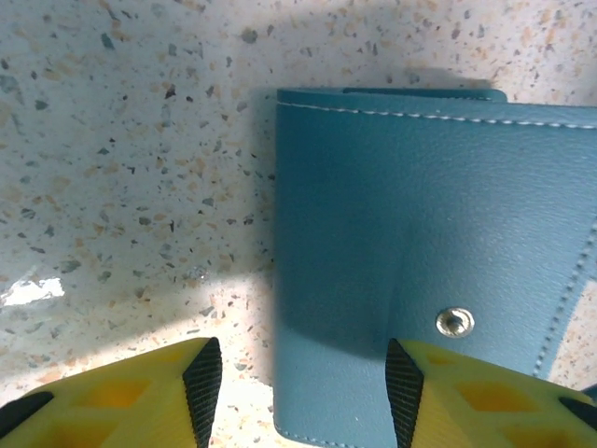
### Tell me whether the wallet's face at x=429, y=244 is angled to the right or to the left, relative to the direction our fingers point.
Left.

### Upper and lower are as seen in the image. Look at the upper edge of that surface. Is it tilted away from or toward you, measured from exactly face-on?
Toward.

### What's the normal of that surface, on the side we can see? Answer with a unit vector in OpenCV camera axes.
[-0.16, 0.35, -0.92]

